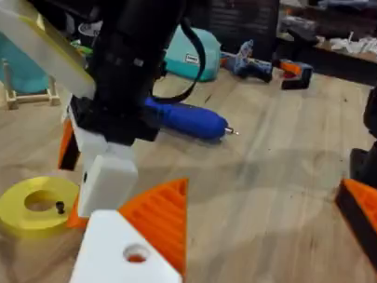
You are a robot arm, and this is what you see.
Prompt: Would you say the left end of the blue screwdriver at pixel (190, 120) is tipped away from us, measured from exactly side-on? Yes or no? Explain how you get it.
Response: Ends: left (144, 105); right (237, 135)
Axis, right to left (right, down, forward): (-0.92, -0.31, 0.25)
Result: yes

